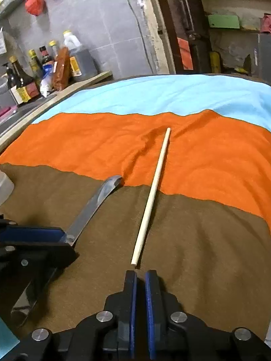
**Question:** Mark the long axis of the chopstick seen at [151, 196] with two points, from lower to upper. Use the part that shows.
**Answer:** [133, 265] and [169, 127]

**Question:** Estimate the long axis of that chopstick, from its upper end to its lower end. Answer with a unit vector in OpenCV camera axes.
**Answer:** [-0.23, 0.66, -0.71]

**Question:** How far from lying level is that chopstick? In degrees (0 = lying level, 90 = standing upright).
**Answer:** 0°

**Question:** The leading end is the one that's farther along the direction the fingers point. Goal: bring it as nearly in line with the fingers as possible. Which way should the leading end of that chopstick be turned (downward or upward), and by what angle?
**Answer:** turn it down by 40°

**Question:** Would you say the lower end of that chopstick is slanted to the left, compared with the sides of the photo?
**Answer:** yes

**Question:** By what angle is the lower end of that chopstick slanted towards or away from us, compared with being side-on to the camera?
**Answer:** towards by 49°

